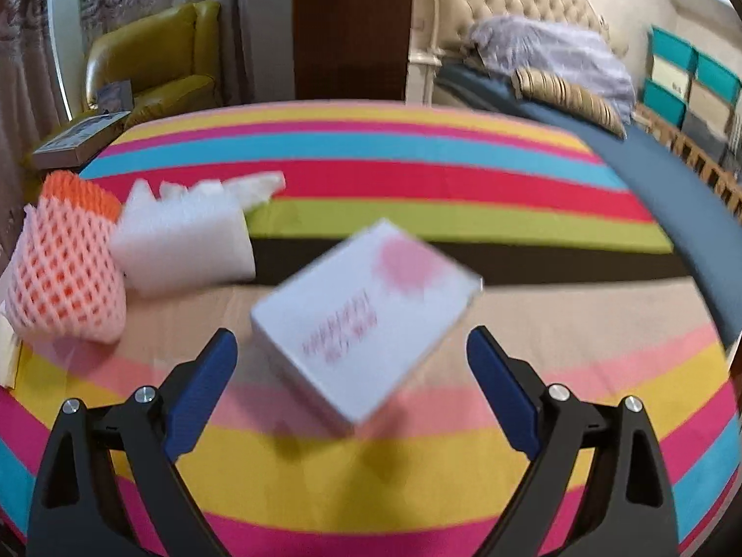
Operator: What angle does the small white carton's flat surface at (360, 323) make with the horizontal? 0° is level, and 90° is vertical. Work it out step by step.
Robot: Normal (right, down, forward): x=0.09, y=-0.59, z=-0.80
Up: x=0.05, y=-0.62, z=-0.78
Result: 3°.
